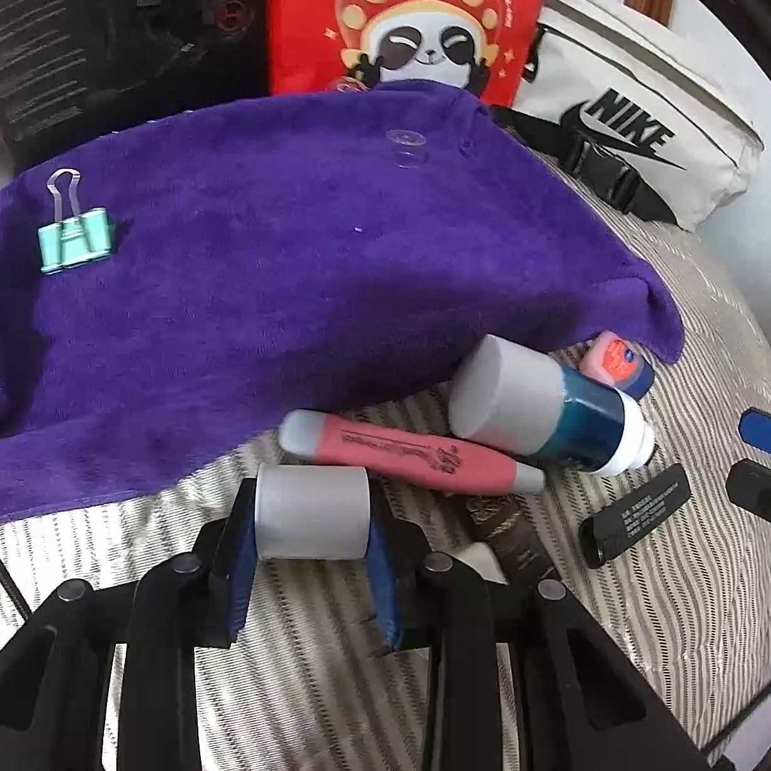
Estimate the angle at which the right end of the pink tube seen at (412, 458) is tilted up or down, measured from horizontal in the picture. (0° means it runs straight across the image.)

Down by 13°

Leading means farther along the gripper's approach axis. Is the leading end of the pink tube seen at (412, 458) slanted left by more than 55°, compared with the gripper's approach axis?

Yes

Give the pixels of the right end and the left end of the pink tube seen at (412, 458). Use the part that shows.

(544, 486) and (279, 427)

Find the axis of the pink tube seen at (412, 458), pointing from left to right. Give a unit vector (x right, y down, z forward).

[0.98, 0.20, -0.07]

